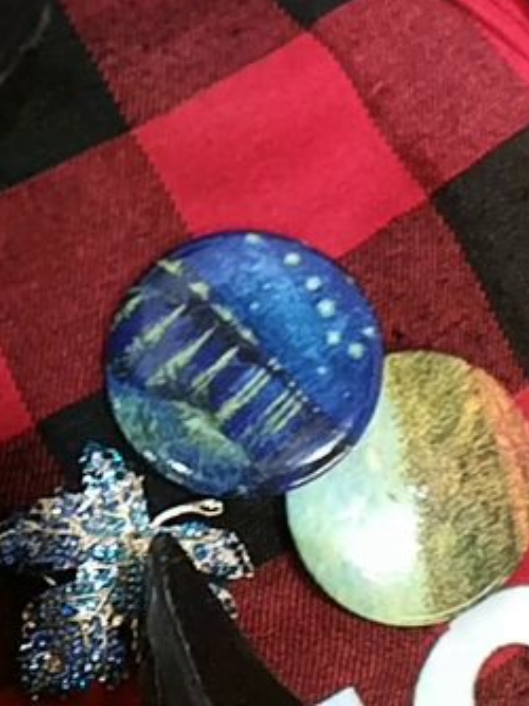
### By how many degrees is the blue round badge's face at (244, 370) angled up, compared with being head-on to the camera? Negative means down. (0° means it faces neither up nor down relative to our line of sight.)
15

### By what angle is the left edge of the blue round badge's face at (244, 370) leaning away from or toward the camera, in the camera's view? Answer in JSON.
{"direction": "toward", "degrees": 3}

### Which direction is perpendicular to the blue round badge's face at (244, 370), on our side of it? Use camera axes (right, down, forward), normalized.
(0.08, -0.28, -0.96)

